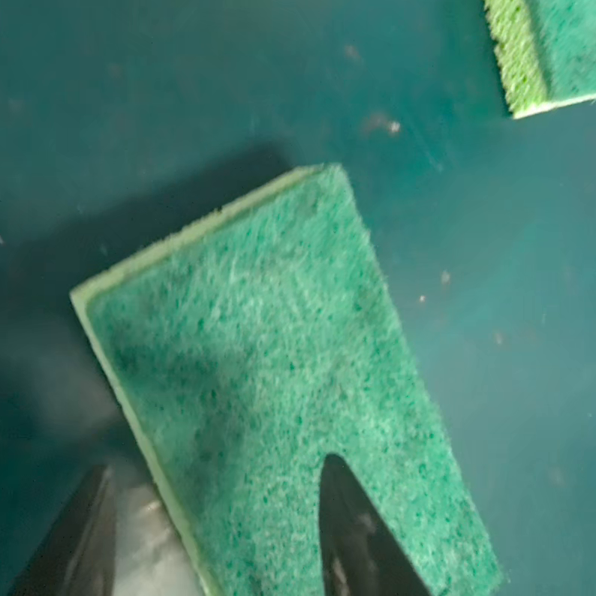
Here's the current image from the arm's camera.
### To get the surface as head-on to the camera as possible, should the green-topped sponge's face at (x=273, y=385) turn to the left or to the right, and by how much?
Turn it 30 degrees left.

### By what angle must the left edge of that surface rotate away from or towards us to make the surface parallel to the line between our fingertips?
Turn it 22 degrees away from us.

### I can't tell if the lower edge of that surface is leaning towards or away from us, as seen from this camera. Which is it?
Away.

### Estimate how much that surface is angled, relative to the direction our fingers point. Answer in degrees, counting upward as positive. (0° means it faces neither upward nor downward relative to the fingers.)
32

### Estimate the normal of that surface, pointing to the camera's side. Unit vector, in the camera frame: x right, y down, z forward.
[0.53, 0.08, -0.84]

